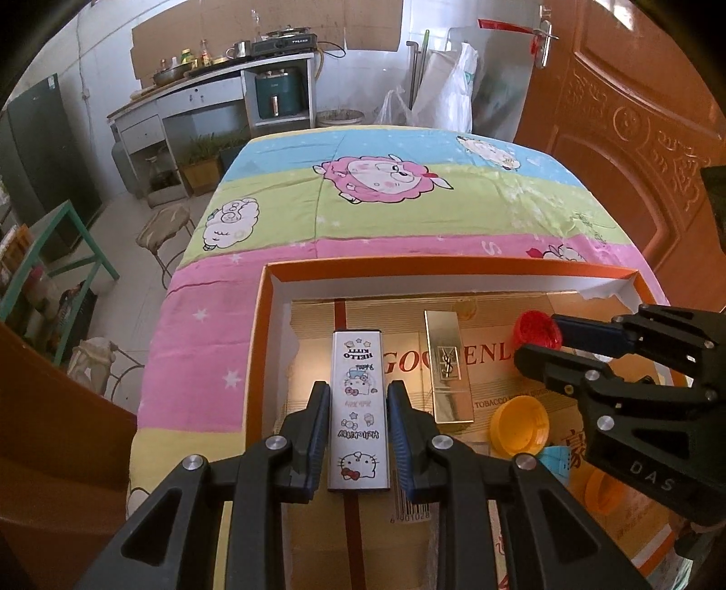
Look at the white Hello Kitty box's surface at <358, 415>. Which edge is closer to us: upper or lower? The lower edge
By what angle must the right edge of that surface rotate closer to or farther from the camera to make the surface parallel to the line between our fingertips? Turn it 1 deg closer to the camera
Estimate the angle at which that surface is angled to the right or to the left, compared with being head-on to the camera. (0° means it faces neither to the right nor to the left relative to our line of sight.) 2 deg to the right
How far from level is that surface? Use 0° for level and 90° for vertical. 4 deg
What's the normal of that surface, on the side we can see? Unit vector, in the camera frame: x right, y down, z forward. (0.04, -0.68, -0.73)
